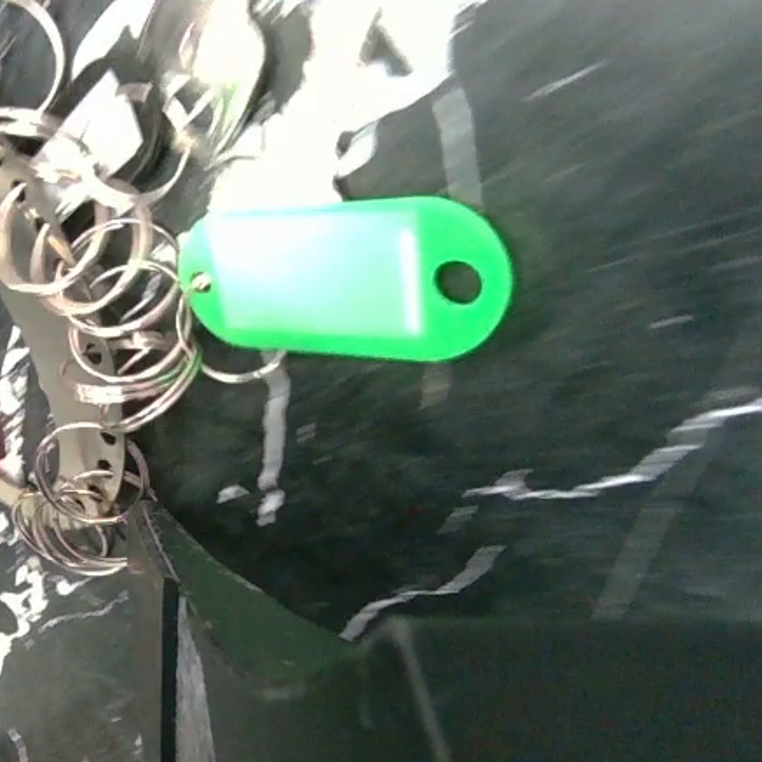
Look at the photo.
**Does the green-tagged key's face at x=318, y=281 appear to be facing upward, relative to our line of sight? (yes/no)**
no

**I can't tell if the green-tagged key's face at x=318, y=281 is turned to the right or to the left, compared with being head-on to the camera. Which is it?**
left

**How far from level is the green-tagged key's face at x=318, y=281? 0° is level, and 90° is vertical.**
2°

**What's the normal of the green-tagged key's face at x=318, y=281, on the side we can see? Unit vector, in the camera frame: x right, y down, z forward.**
(-0.42, 0.22, -0.88)

